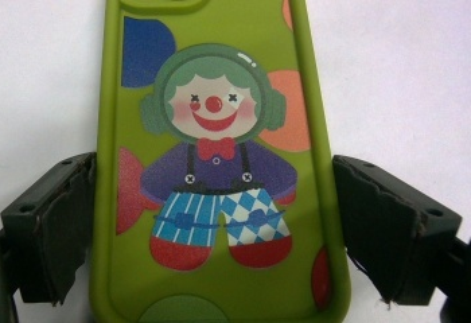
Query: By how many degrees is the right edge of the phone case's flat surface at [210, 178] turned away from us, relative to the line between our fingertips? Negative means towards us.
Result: 0
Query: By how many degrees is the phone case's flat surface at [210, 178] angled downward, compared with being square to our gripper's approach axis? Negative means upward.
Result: -33
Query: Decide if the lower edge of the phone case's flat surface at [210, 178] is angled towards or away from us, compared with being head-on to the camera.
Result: towards
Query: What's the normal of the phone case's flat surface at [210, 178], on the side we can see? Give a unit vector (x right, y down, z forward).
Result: (0.16, -0.26, -0.95)
